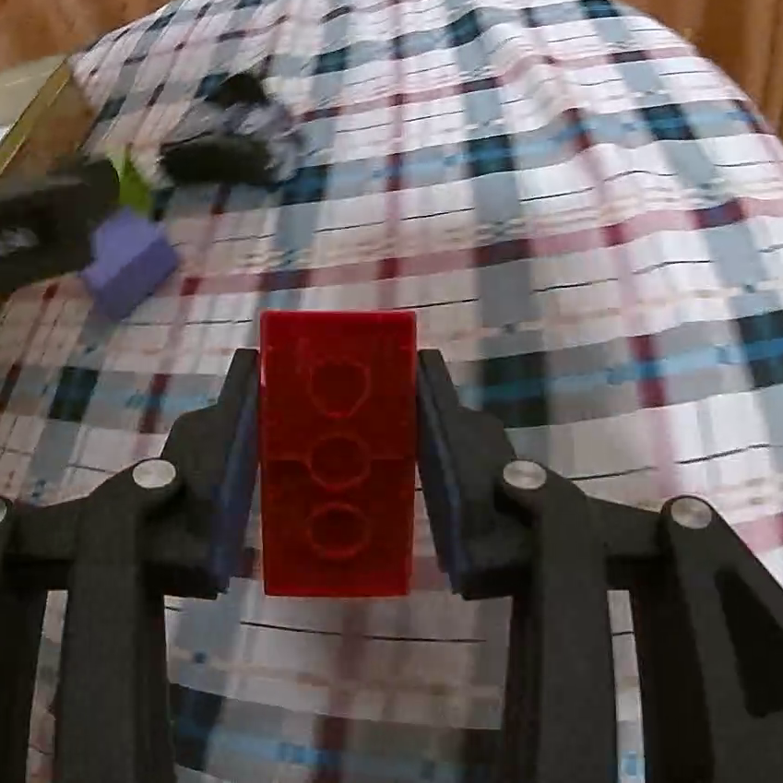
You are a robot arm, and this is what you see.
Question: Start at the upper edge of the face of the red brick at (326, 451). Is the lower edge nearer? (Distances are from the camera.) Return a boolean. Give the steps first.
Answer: Normal (right, down, forward): (0.09, 0.09, -0.99)
Result: False

